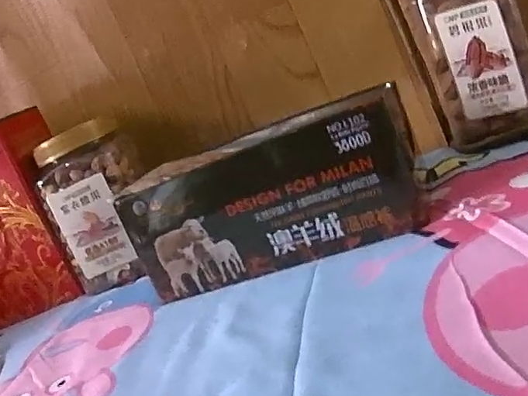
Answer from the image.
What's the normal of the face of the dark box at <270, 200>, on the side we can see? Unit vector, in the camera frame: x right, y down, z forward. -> x=-0.27, y=0.28, z=-0.92
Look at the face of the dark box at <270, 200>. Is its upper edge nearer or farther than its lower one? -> nearer
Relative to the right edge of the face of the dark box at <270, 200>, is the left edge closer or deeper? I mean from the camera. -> deeper
